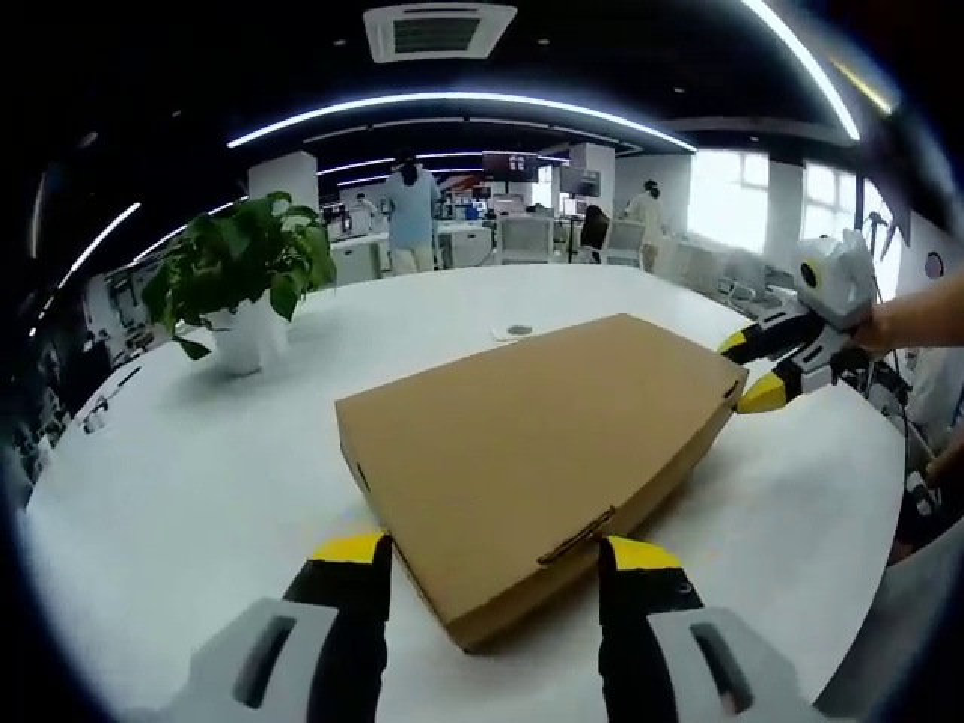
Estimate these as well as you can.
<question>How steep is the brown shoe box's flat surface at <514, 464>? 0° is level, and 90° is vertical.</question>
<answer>2 degrees</answer>
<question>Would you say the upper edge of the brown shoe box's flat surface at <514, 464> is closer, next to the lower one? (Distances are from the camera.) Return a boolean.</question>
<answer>False</answer>
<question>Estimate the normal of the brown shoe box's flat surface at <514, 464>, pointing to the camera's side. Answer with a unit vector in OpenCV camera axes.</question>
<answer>x=-0.01, y=-0.87, z=-0.49</answer>
